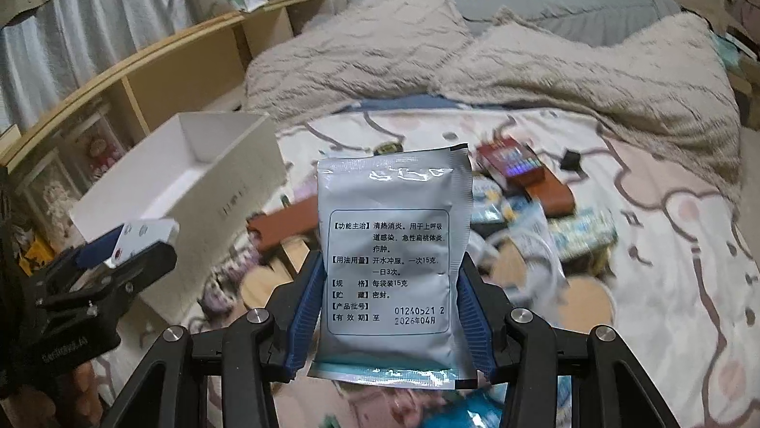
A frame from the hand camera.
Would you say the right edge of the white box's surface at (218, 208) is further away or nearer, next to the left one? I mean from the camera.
further away
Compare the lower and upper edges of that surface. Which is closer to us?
upper
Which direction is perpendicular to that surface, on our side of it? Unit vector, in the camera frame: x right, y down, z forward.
x=0.94, y=0.19, z=-0.27
